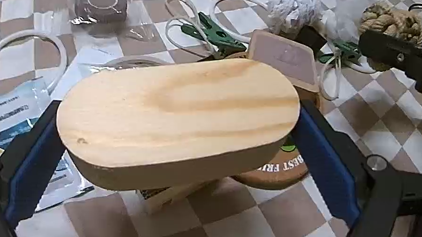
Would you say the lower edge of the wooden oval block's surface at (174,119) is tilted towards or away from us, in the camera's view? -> Towards.
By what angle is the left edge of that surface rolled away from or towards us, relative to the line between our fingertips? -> Towards by 2°.
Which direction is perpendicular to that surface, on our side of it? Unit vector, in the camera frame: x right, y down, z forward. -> [0.13, -0.54, -0.83]
